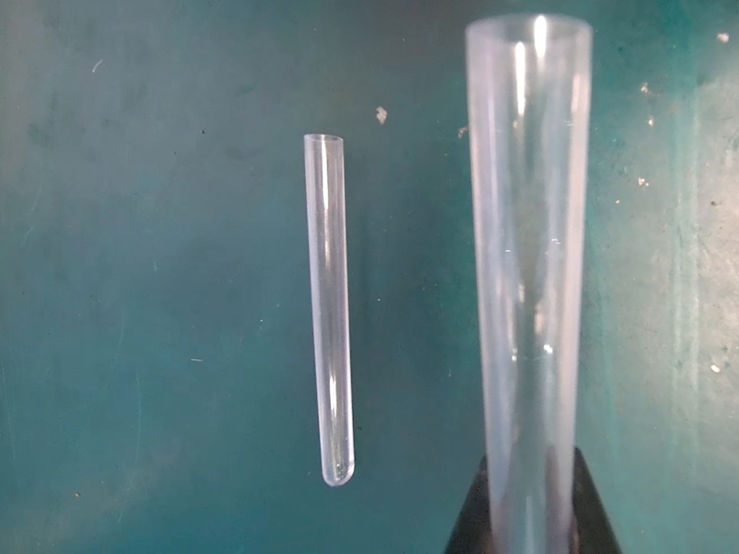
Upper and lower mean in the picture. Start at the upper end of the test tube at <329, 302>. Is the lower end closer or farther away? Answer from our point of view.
Farther away.
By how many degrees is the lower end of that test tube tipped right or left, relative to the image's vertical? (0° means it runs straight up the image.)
3° right.
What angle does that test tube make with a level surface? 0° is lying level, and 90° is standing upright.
1°.
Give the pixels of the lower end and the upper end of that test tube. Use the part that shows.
<338, 485> and <321, 134>
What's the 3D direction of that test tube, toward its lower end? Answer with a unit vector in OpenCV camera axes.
[0.06, 0.99, 0.15]
